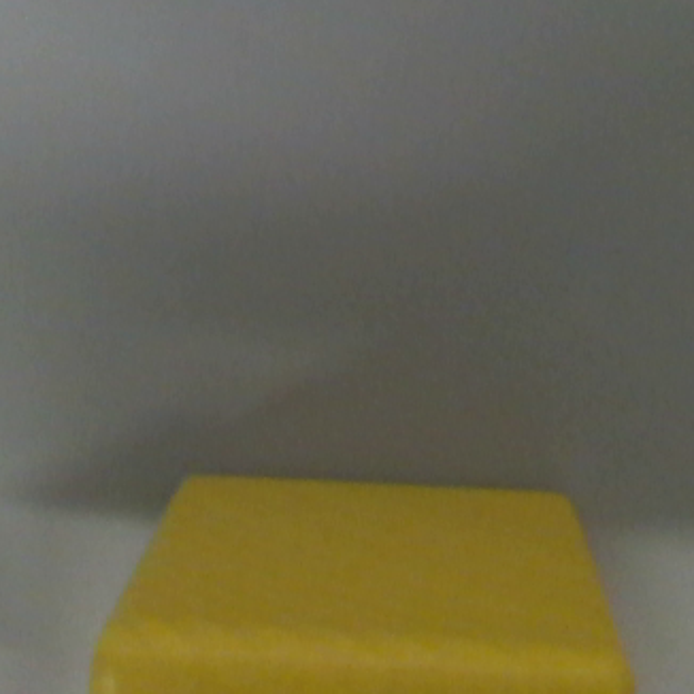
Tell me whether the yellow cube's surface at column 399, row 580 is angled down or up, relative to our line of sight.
Up

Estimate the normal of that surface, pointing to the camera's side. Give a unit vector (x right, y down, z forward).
[0.05, -0.97, -0.24]

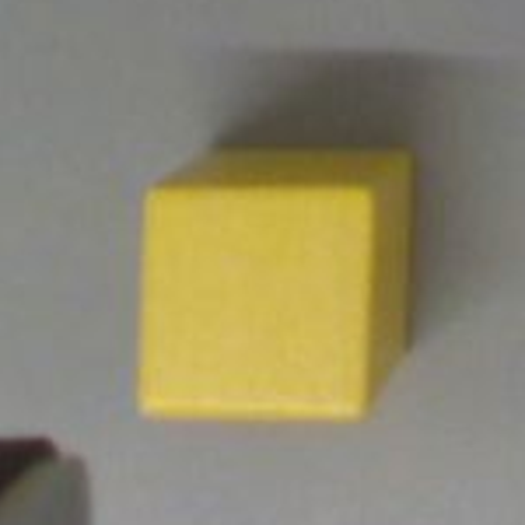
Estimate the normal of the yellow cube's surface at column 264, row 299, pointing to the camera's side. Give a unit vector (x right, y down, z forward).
[-0.14, 0.15, -0.98]

